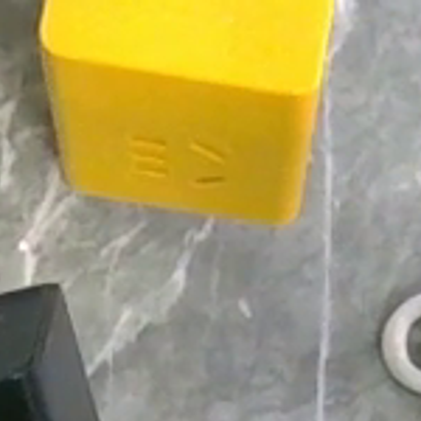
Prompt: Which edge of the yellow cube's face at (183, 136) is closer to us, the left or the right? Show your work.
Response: Normal (right, down, forward): [-0.18, 0.87, -0.46]
Result: Right.

